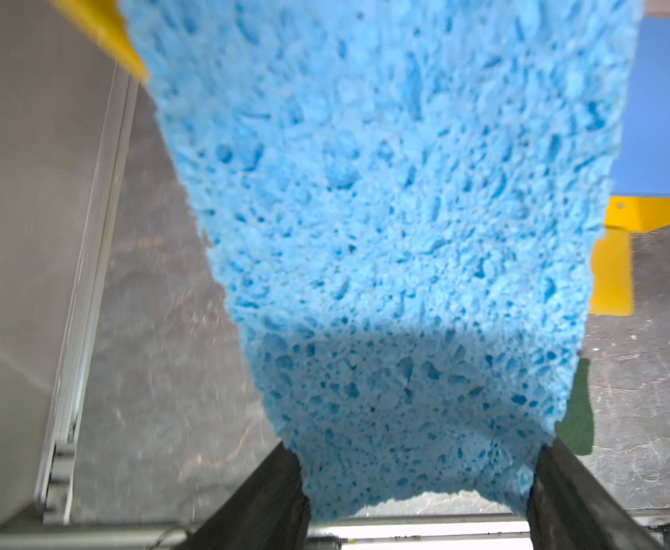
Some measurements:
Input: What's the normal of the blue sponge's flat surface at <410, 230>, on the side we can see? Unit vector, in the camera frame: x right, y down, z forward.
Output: [-0.23, 0.44, -0.87]
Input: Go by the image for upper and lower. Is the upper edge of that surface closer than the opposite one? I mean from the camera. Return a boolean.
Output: true
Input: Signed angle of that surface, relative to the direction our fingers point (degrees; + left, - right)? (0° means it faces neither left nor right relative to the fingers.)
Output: 0
